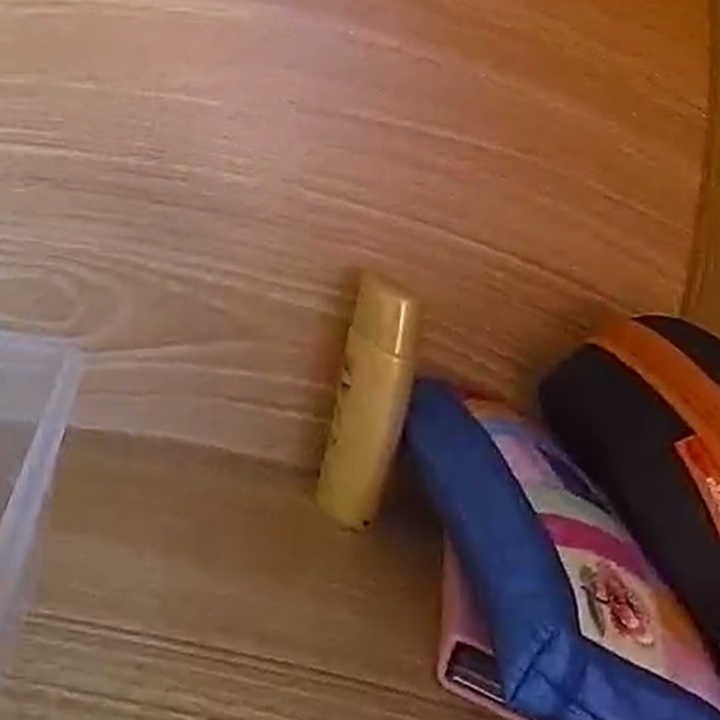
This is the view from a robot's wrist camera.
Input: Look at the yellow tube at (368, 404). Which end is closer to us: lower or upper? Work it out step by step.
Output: Ends: lower (341, 527); upper (389, 281)
Axis, upper to lower (right, down, forward): (-0.23, 0.95, 0.23)
Result: The upper end.
